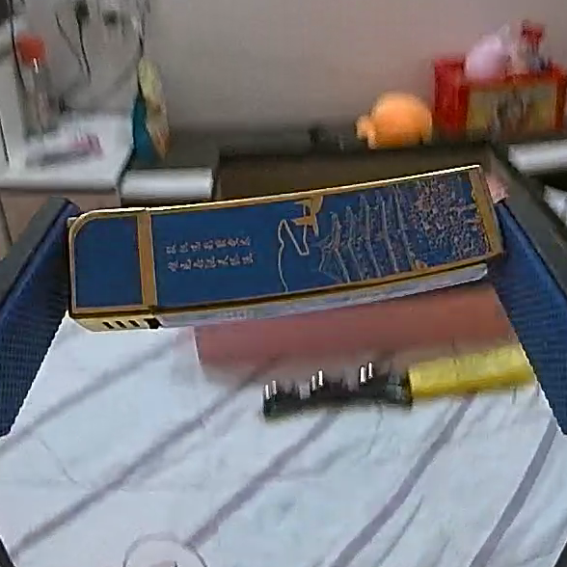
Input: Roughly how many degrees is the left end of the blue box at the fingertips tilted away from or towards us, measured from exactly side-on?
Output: towards by 5 degrees
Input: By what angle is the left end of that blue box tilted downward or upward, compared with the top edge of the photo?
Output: down by 8 degrees
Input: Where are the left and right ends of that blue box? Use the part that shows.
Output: (66, 278) and (496, 215)
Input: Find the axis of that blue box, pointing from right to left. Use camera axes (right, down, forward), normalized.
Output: (-0.99, 0.15, -0.07)
